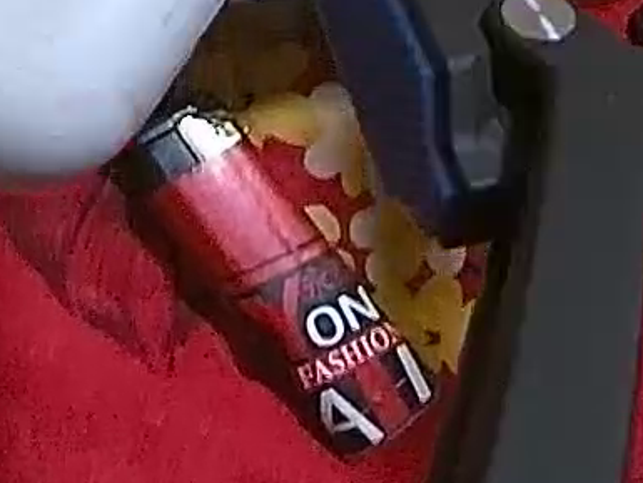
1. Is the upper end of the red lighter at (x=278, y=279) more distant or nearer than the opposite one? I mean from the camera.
nearer
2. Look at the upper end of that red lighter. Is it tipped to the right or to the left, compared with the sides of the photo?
to the left
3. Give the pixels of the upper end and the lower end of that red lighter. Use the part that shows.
(x=155, y=120) and (x=404, y=430)
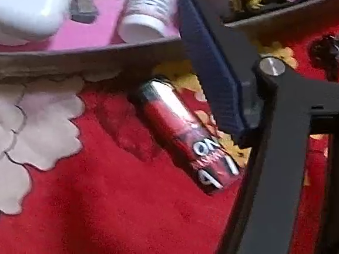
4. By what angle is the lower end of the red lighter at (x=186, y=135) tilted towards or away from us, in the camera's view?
1° towards us
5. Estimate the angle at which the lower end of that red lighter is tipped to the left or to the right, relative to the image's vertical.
40° to the right
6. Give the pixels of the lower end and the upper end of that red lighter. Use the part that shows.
(x=229, y=185) and (x=144, y=83)
